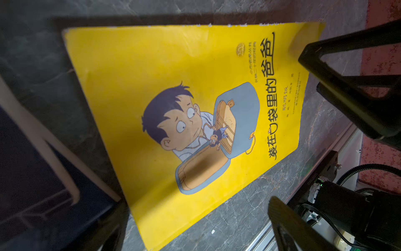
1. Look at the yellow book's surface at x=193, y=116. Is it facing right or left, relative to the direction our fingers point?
Right
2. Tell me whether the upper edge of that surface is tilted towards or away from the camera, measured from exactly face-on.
Towards the camera
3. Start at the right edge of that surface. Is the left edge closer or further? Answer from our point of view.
Closer
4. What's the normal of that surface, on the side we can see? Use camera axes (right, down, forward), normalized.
x=0.49, y=0.27, z=-0.83
